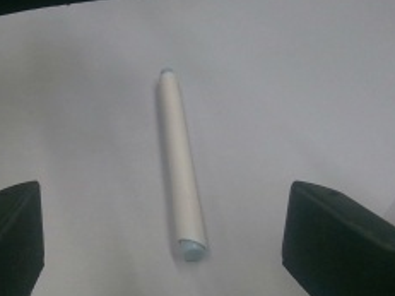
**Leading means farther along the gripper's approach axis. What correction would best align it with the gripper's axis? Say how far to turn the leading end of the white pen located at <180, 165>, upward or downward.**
turn it downward by 29°

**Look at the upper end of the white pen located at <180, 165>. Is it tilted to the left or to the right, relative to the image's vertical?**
to the left

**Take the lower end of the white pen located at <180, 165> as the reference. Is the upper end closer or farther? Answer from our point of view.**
farther

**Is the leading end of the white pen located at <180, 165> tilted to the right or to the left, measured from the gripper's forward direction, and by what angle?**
0°

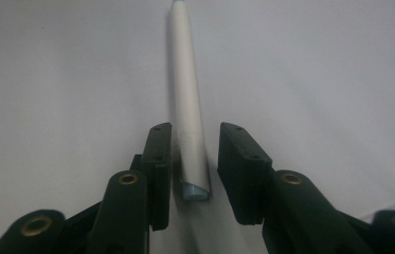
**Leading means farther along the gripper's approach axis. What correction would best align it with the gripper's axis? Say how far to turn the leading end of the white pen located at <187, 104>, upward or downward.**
turn it downward by 40°

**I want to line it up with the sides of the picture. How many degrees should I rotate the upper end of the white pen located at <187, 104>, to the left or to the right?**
turn it to the right by 5°

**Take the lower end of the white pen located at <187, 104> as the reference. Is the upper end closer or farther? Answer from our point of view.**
farther

